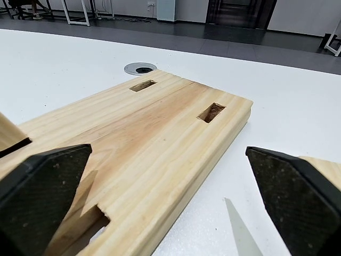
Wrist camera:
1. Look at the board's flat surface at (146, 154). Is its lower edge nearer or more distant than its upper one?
Nearer
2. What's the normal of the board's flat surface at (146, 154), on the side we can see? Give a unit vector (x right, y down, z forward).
(0.05, -0.76, -0.65)
